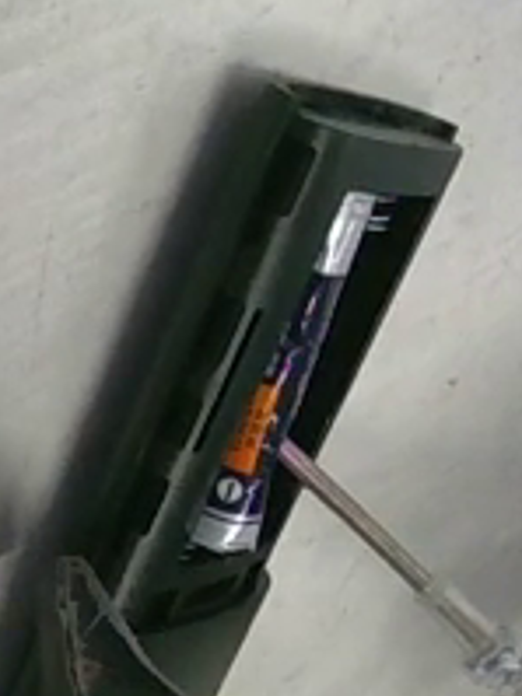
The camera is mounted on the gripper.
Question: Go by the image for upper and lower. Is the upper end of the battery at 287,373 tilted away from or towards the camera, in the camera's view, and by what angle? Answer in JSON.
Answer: {"direction": "towards", "degrees": 12}

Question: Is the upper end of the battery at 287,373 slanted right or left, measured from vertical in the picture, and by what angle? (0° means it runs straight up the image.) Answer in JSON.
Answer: {"direction": "right", "degrees": 23}

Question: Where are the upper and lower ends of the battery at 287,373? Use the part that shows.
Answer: 365,192 and 210,550

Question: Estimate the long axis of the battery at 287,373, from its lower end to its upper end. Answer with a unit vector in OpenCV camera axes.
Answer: x=0.38, y=-0.91, z=-0.20

